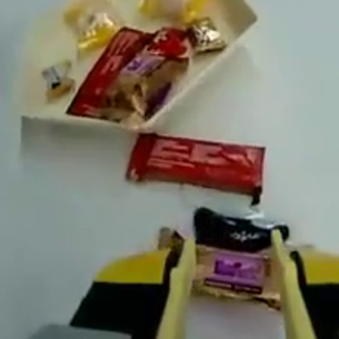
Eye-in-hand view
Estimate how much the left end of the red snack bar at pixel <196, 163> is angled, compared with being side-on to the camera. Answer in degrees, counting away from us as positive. 18
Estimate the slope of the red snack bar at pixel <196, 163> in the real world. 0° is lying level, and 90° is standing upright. 2 degrees
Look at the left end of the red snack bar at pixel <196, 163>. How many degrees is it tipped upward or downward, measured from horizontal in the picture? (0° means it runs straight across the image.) 7 degrees upward
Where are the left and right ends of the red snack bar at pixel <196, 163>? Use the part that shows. <129, 154> and <263, 171>
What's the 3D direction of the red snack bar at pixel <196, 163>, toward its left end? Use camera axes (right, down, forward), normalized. x=-0.92, y=-0.13, z=0.37
